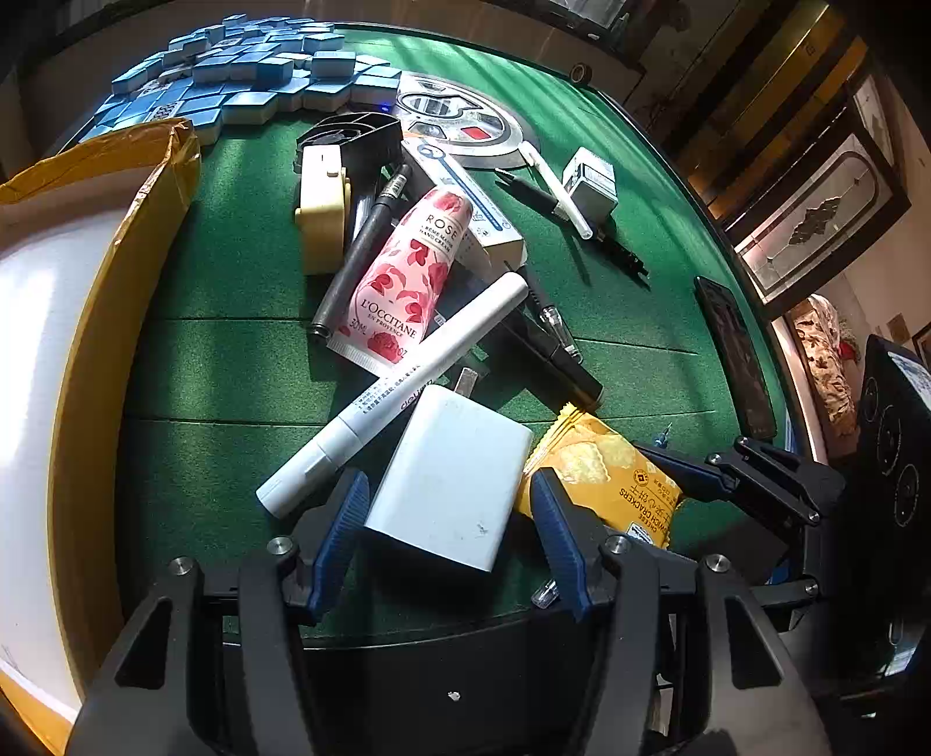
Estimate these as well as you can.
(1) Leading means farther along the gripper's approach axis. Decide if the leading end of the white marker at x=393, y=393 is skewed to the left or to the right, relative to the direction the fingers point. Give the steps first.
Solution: Ends: right x=525, y=281; left x=264, y=507
Axis, left to right (right, down, forward): (0.70, -0.63, 0.34)
Fingers: (-0.06, -0.25, 0.97)
Result: to the right
